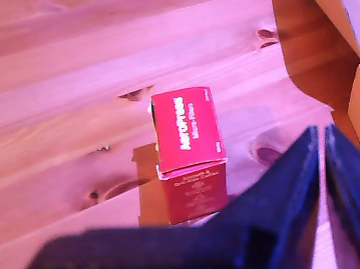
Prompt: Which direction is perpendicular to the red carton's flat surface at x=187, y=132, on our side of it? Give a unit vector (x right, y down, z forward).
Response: x=-0.04, y=-0.62, z=-0.78

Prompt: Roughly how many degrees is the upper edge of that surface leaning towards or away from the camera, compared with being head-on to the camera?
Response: 39° away

